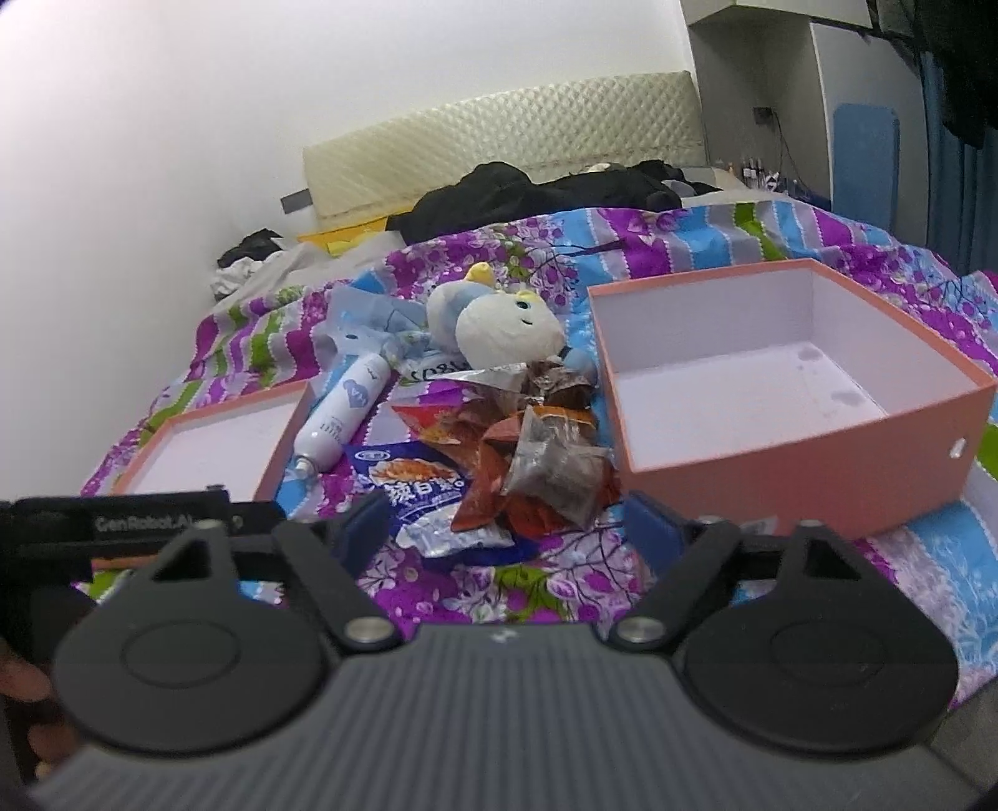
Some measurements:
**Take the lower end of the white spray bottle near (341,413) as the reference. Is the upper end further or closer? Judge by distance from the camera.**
further

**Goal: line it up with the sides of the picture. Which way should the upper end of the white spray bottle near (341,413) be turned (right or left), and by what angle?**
turn it 35° left

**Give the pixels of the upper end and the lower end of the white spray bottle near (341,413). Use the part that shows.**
(382,356) and (302,472)

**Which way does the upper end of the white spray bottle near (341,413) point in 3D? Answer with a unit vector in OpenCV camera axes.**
x=0.18, y=-0.59, z=0.79

